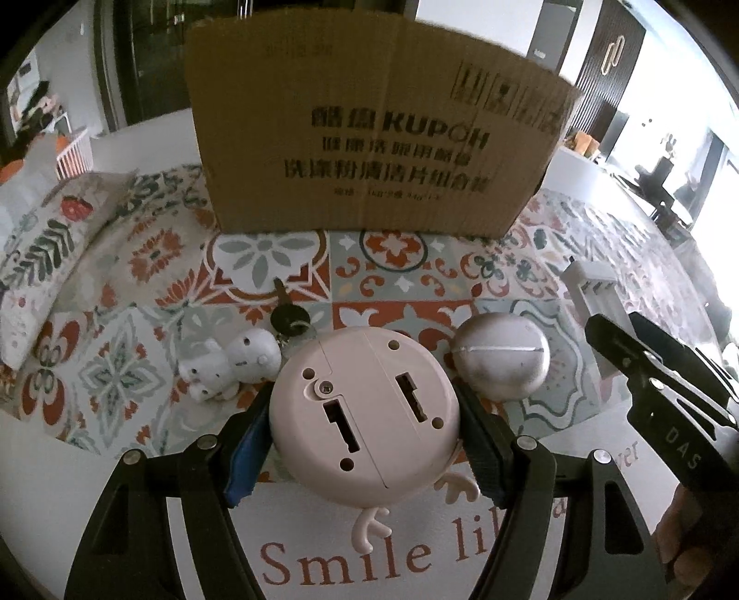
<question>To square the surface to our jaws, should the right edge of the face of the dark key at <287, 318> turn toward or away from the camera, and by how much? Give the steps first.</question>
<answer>Normal (right, down, forward): [0.23, -0.60, -0.77]
Line between the fingertips: [1.00, 0.01, 0.02]
Result: turn it toward the camera by 12 deg</answer>
